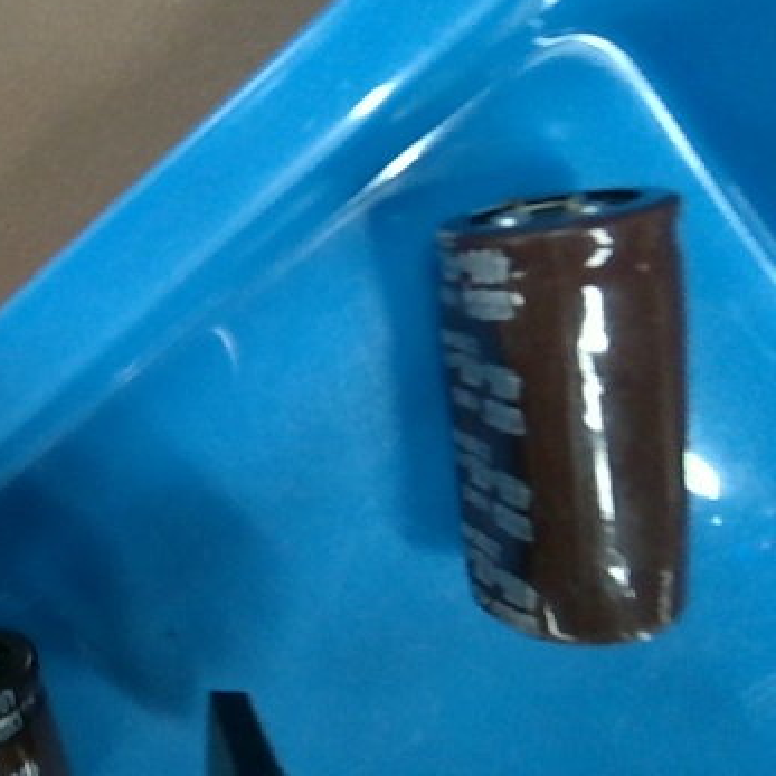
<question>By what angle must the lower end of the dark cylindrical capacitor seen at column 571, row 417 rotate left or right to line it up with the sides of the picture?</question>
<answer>Turn it 3 degrees left.</answer>
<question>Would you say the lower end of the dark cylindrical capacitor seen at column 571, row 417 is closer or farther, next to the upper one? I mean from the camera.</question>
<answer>Farther.</answer>
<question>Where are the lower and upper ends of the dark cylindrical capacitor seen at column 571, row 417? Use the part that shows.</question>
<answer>column 584, row 641 and column 557, row 195</answer>
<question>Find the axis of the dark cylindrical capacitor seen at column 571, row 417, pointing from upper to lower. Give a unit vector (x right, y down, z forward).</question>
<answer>[0.12, 0.94, 0.32]</answer>
